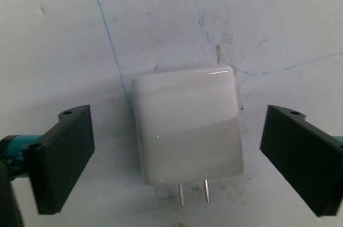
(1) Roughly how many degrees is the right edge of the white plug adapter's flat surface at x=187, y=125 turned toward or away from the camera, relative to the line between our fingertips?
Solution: toward by 1 deg
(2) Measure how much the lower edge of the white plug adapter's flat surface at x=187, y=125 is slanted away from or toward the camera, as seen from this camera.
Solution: away by 4 deg
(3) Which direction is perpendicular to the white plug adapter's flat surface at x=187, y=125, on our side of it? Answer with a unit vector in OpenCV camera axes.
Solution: x=0.04, y=0.01, z=-1.00
